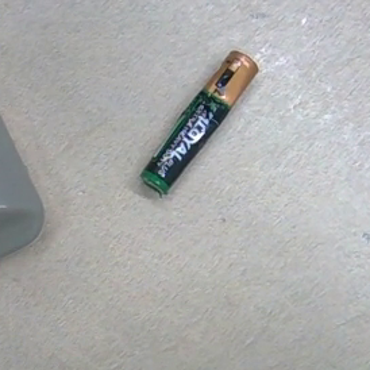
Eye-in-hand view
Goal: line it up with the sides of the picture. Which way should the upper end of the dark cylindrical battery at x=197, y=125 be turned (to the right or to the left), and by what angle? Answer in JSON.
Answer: {"turn": "left", "degrees": 37}
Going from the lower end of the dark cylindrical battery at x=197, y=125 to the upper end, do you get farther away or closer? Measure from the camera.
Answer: Farther away
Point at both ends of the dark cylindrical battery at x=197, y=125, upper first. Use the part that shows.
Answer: x=248, y=56 and x=150, y=188
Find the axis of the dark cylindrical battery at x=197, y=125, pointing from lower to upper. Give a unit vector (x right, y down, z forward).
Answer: [0.58, -0.79, 0.19]
